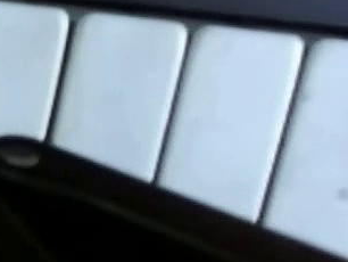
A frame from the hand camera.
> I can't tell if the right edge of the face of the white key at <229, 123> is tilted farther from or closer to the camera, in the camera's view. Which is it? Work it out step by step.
Normal (right, down, forward): (0.51, 0.29, -0.81)
Result: farther
